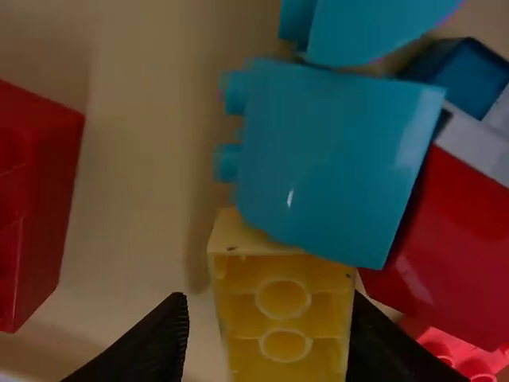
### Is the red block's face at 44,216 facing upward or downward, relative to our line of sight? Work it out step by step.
Normal (right, down, forward): x=0.92, y=0.38, z=0.08
Result: down

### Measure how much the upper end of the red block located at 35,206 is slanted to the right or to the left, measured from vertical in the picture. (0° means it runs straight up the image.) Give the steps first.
Ends: upper 43,89; lower 28,329
Result: 4° right

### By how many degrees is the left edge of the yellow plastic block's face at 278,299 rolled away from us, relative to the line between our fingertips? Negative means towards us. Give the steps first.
Normal (right, down, forward): x=-0.09, y=0.39, z=-0.92
Line between the fingertips: x=1.00, y=-0.01, z=-0.03
Result: 4

